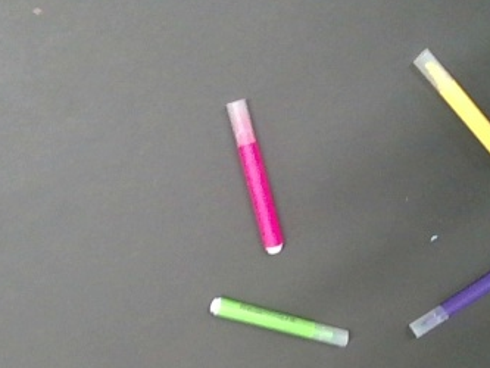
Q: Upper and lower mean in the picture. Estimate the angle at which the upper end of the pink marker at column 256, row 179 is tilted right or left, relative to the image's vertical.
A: 15° left
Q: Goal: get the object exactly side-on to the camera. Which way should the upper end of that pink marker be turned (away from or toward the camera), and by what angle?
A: turn it 6° away from the camera
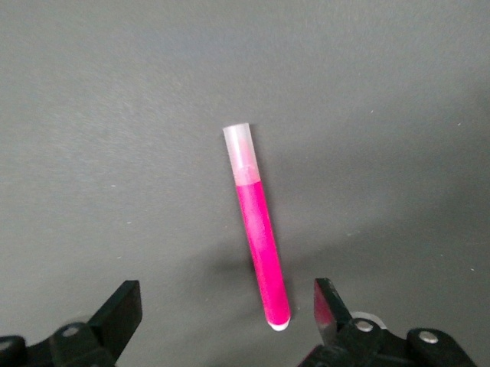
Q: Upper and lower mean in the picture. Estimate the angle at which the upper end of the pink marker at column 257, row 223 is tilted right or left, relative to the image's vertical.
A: 13° left
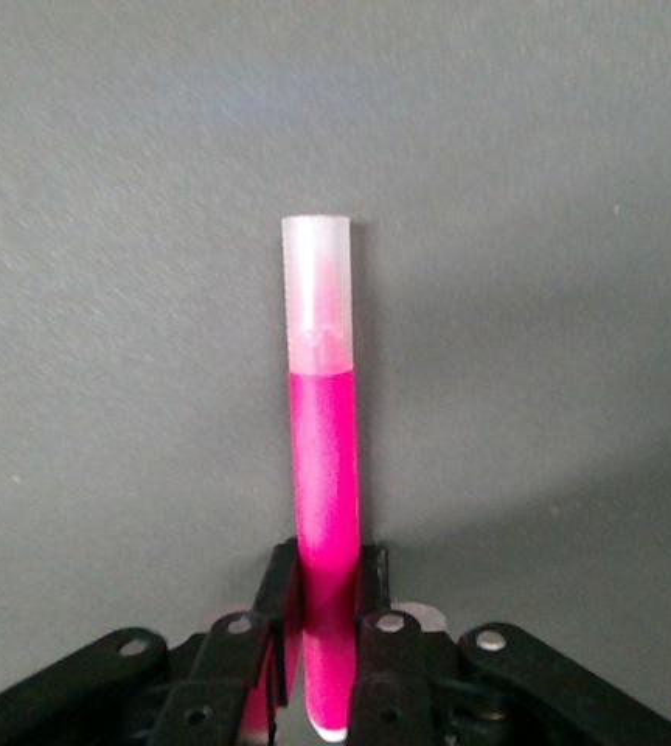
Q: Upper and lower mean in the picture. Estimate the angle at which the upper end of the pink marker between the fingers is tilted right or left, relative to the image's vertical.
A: 2° left
